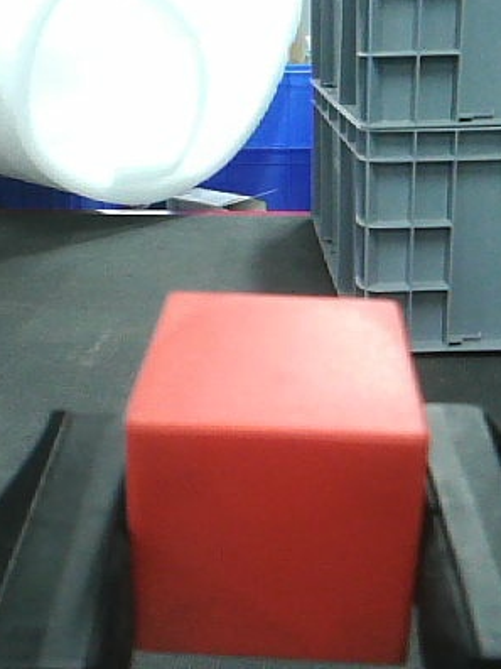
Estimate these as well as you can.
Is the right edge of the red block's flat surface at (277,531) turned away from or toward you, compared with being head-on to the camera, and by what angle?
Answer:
2 degrees toward
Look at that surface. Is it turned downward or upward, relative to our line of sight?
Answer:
down
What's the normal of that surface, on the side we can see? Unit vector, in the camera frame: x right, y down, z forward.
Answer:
x=-0.04, y=0.55, z=-0.83
